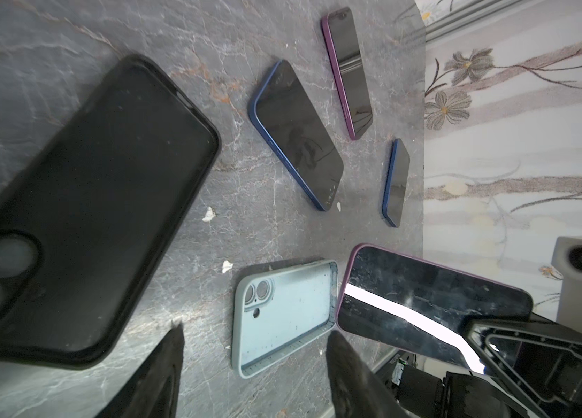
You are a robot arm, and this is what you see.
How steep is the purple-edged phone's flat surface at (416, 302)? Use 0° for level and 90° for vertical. 43 degrees
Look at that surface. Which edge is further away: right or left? Right
